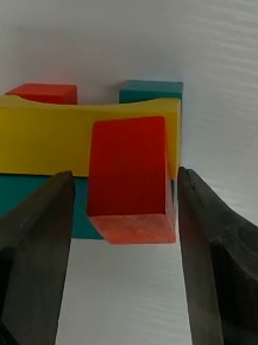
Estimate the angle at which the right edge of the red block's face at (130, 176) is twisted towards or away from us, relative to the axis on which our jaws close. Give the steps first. Normal (right, down, forward): x=-0.18, y=-0.35, z=-0.92
Line between the fingertips: x=1.00, y=-0.01, z=-0.03
Result: towards by 8 degrees
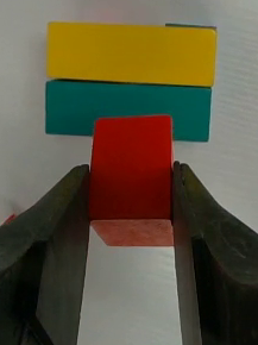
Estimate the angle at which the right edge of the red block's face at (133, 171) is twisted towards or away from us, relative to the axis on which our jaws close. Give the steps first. Normal (right, down, forward): x=-0.14, y=-0.46, z=-0.88
Line between the fingertips: x=1.00, y=-0.01, z=-0.05
Result: towards by 5 degrees
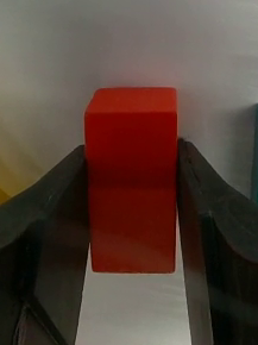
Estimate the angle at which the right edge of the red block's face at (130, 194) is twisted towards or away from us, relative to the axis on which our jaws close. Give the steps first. Normal (right, down, forward): x=-0.06, y=0.47, z=-0.88
Line between the fingertips: x=1.00, y=-0.01, z=-0.06
Result: towards by 1 degree
